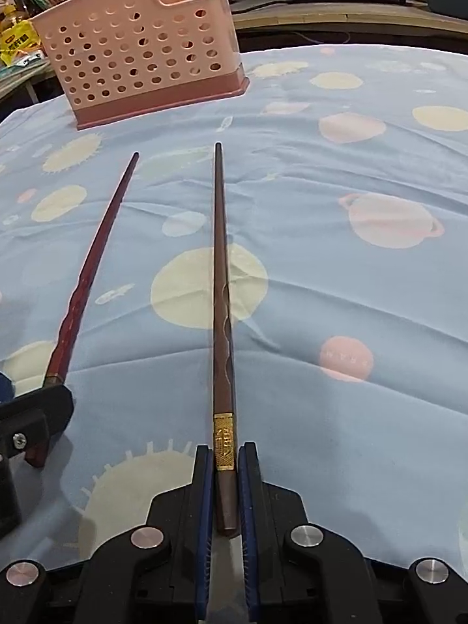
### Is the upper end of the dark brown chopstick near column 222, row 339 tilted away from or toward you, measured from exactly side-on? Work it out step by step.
Ends: upper column 217, row 143; lower column 227, row 536
Axis, lower to upper (right, down, forward): x=-0.04, y=-0.74, z=0.68
Result: Away

